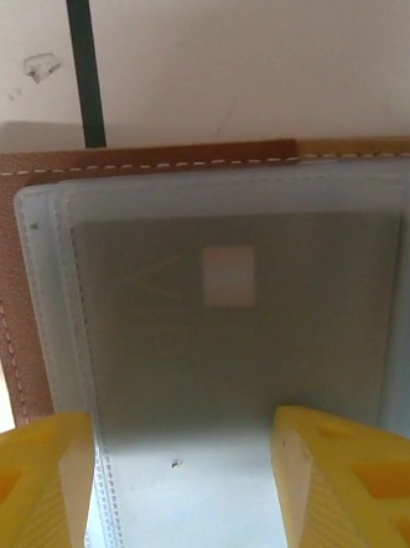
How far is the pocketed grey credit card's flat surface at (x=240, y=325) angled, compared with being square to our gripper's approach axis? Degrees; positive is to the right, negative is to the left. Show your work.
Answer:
Normal (right, down, forward): [-0.05, 0.42, -0.90]
Fingers: [-0.05, -0.48, 0.88]
Result: -6
